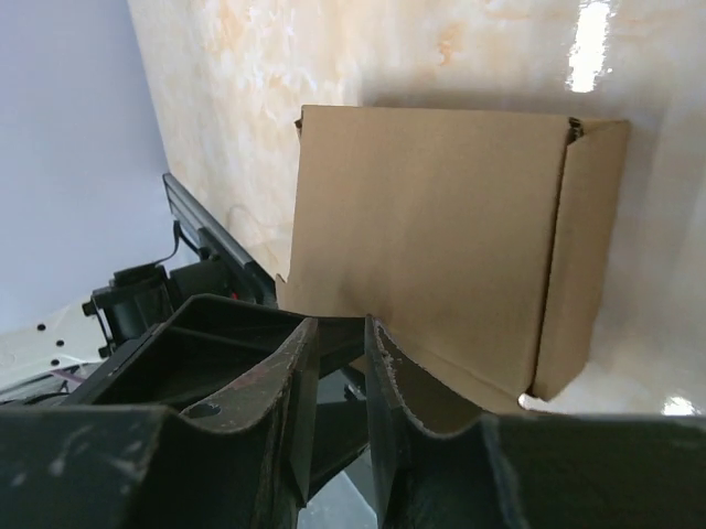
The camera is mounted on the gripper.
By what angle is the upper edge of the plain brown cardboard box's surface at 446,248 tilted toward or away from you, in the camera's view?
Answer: 8° toward.
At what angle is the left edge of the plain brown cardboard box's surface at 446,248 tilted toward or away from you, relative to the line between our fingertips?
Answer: 54° away.
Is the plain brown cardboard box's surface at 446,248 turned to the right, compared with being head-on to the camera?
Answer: No.
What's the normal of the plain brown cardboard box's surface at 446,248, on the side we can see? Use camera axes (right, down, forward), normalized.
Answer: (-0.80, 0.13, -0.59)
